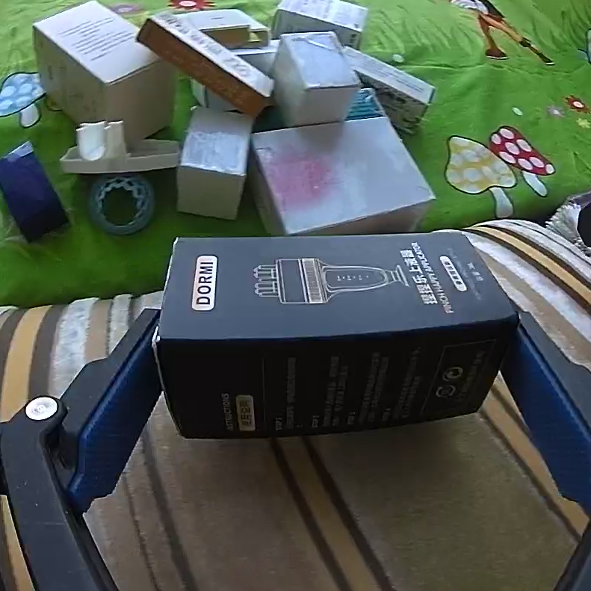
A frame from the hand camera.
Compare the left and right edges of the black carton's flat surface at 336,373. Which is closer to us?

The left edge.

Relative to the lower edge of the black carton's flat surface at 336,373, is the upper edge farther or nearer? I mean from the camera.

Nearer.

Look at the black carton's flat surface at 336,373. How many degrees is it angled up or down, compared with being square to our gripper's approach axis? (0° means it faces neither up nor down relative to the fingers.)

10 degrees down.

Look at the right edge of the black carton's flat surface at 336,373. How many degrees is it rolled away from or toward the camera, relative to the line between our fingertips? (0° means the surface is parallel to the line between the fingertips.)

10 degrees away from the camera.

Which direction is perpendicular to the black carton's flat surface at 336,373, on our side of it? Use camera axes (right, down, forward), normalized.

[0.10, 0.61, -0.78]

